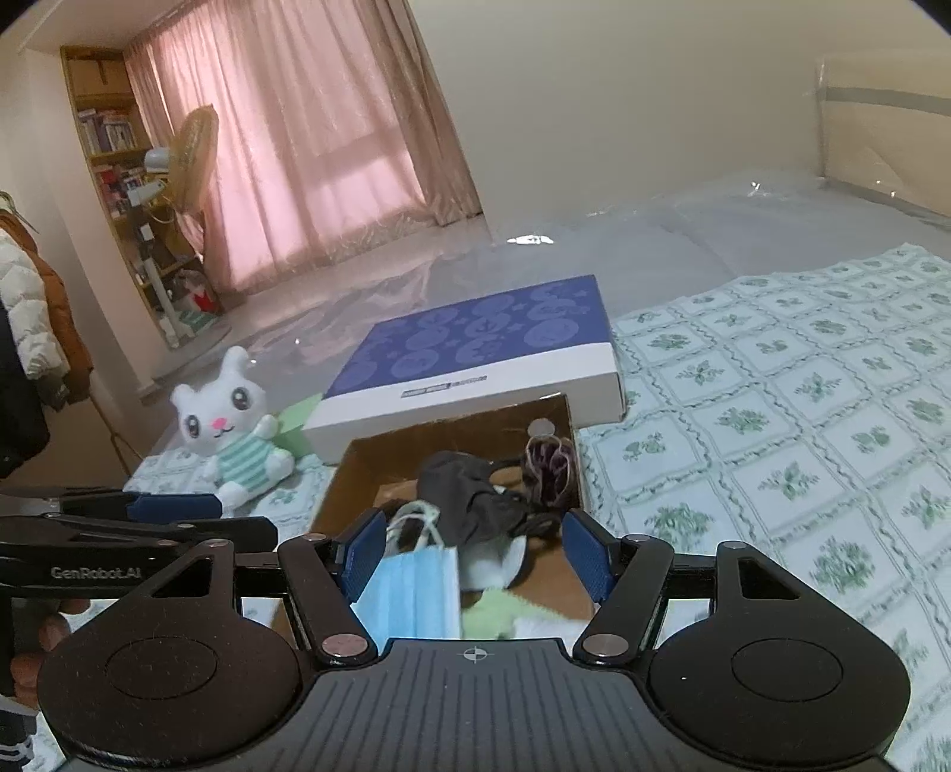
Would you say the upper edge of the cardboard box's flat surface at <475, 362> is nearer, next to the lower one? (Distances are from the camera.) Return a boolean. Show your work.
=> Normal (right, down, forward): (-0.31, -0.81, -0.50)
Result: false
